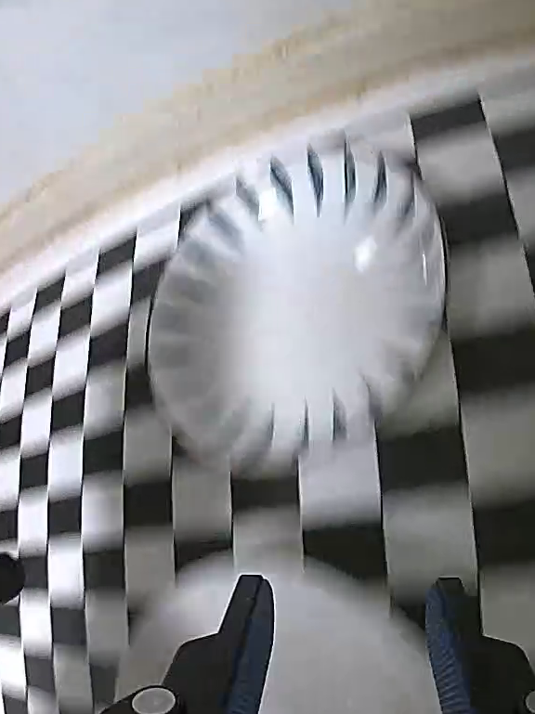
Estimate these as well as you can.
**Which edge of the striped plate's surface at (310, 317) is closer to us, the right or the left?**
right

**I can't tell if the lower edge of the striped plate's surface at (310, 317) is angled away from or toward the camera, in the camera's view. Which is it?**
toward

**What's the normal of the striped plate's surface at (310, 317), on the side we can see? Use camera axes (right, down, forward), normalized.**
x=-0.55, y=-0.27, z=-0.79

